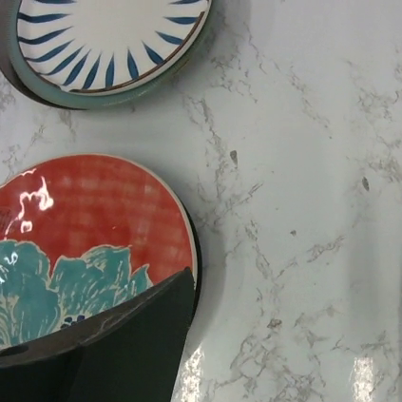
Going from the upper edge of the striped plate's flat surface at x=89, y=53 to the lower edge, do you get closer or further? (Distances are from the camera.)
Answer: closer
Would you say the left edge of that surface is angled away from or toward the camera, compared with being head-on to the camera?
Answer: away
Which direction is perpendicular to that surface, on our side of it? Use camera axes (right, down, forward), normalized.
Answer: (-0.35, -0.37, -0.86)
